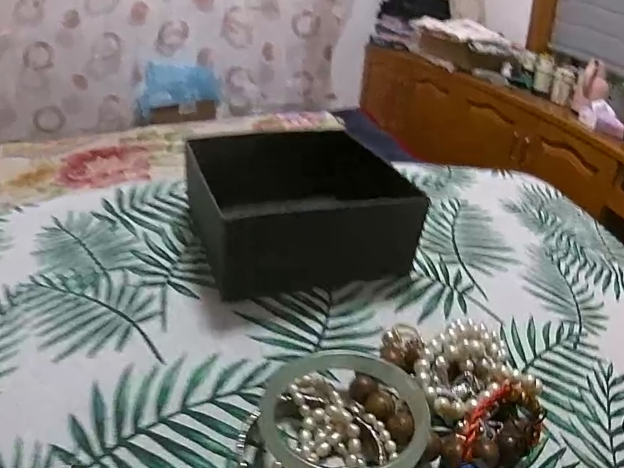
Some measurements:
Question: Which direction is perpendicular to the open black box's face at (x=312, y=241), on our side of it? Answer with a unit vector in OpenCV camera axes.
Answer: [0.37, 0.53, -0.76]

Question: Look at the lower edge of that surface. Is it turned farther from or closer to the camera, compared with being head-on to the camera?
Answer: Farther from the camera.

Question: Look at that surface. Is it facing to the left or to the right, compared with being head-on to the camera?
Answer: To the right.

